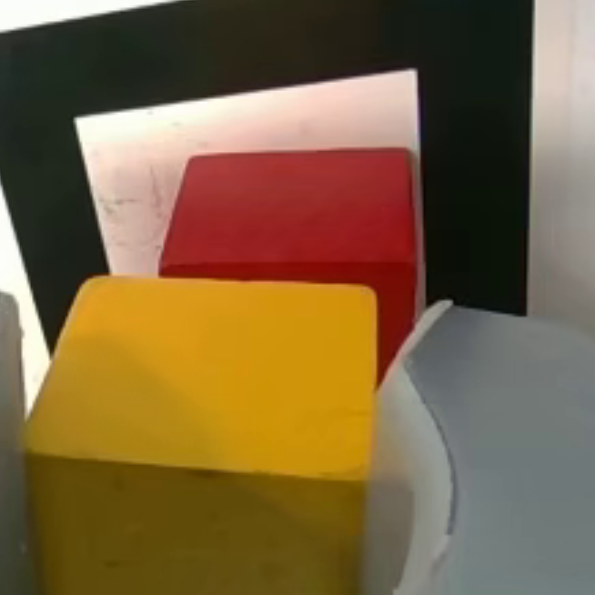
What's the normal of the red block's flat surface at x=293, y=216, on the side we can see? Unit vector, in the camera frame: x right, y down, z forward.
(-0.03, -0.85, -0.53)
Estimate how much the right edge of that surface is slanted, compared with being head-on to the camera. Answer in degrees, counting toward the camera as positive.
4
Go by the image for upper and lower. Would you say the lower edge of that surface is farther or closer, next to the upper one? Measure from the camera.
Closer.
